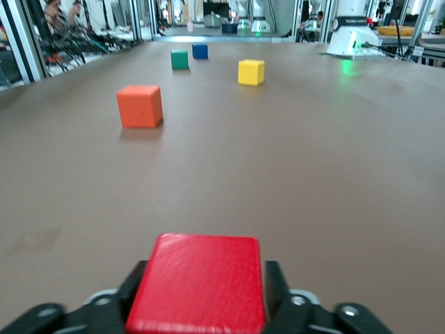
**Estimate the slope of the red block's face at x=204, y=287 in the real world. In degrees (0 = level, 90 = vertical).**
2°

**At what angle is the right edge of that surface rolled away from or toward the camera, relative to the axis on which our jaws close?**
2° away from the camera

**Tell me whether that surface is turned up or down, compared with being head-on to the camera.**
up

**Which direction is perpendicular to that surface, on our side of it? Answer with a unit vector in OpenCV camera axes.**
x=0.01, y=-0.89, z=-0.46

